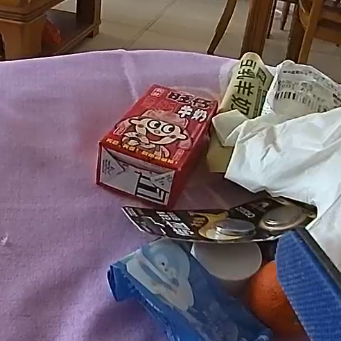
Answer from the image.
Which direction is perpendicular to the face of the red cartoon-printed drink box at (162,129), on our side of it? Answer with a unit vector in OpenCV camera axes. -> [0.12, -0.76, -0.64]
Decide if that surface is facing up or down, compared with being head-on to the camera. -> Up.
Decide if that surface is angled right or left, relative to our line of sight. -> Right.
